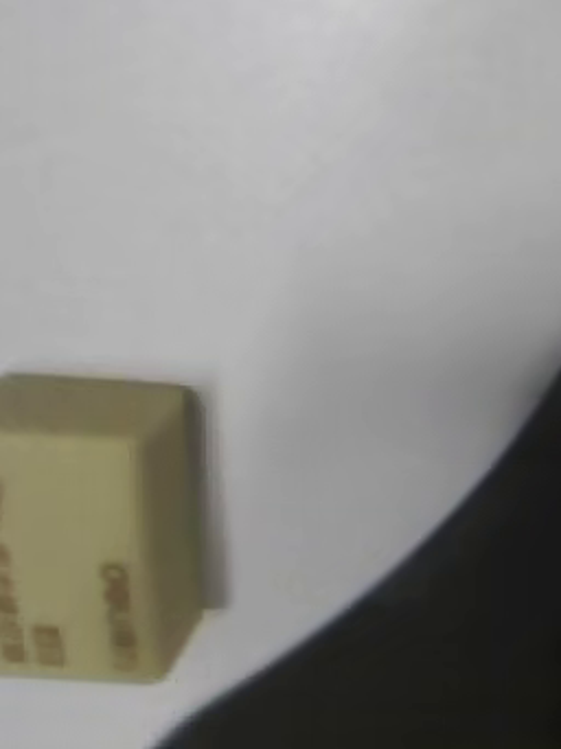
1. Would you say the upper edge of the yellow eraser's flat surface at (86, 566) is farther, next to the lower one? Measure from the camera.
No
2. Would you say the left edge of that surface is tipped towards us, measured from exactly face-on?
No
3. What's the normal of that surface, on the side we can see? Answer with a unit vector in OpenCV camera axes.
x=-0.33, y=0.50, z=-0.80
